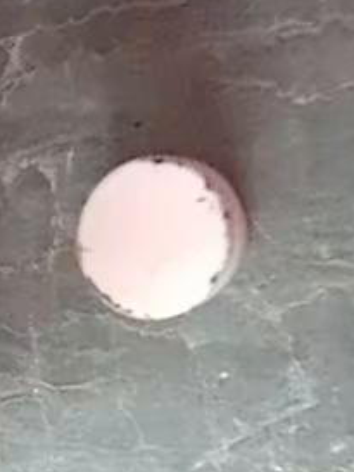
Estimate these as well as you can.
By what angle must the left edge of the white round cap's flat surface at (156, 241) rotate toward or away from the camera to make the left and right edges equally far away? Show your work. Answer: Normal (right, down, forward): [-0.11, 0.02, -0.99]
Result: Turn it toward the camera by 7°
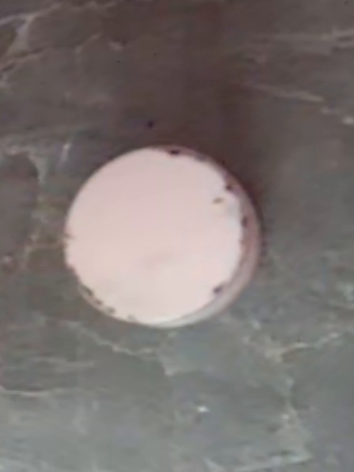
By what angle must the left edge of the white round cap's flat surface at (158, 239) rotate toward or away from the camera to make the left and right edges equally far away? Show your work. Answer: Normal (right, down, forward): [-0.09, -0.03, -1.00]
Result: Turn it toward the camera by 6°
